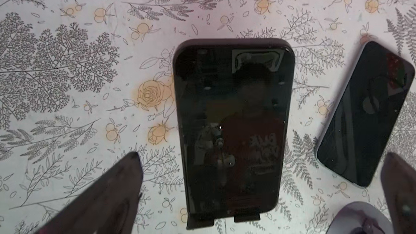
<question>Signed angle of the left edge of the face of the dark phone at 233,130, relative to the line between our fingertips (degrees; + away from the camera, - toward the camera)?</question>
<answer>-6</answer>
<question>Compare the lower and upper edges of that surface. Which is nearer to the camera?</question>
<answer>the upper edge</answer>
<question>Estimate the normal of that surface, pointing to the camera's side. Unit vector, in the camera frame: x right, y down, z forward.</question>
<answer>(-0.07, 0.68, -0.73)</answer>
